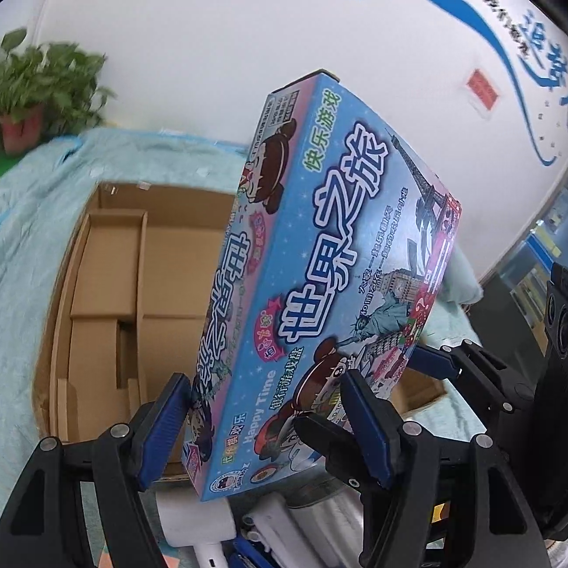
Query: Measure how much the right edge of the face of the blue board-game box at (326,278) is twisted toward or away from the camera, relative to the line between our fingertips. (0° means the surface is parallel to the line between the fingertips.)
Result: Away from the camera by 28°.
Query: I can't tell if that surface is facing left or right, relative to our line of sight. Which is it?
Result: Right.
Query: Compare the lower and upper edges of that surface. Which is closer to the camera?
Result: The upper edge.
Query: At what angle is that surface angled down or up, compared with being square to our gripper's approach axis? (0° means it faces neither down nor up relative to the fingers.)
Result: Down by 10°.
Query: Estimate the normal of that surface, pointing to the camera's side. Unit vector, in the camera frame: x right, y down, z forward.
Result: (0.53, 0.33, -0.78)
